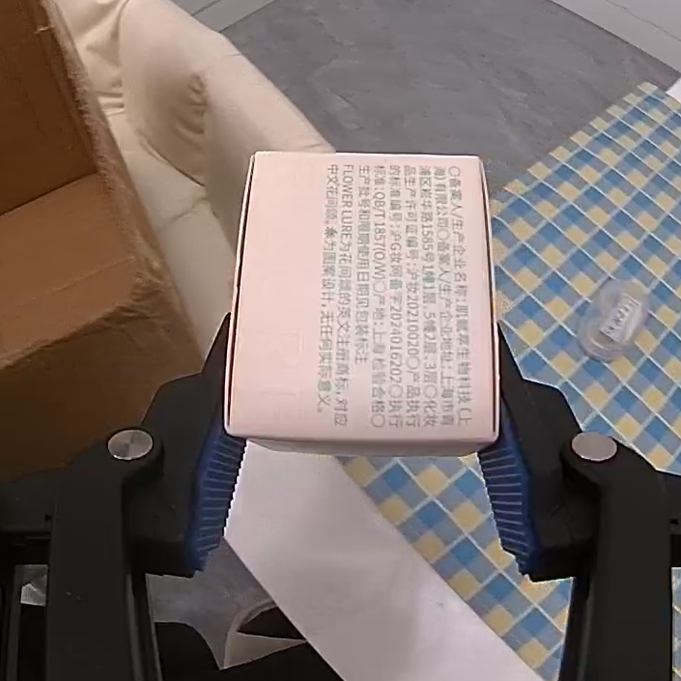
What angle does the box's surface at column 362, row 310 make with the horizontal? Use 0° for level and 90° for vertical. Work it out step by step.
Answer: Normal (right, down, forward): x=-0.03, y=-0.22, z=-0.97
Up: x=-0.03, y=-0.40, z=-0.92
Result: 11°
